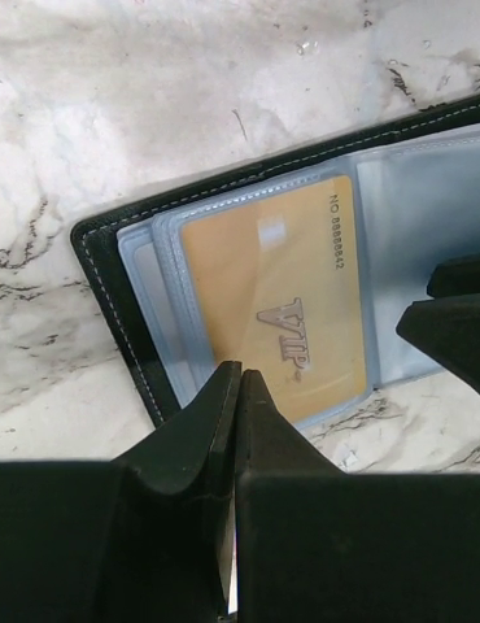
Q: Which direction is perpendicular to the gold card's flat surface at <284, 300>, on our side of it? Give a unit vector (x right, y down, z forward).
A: [0.32, 0.40, -0.86]
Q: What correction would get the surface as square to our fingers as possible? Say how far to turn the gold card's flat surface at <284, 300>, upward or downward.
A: Turn it 24° down
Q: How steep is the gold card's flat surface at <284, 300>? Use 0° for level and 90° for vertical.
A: 3°
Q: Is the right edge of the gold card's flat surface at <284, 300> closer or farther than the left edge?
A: Farther
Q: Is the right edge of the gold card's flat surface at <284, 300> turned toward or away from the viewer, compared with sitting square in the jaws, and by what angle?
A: 21° away
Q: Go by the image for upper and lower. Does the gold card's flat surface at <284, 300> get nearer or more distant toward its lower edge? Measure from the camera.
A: More distant
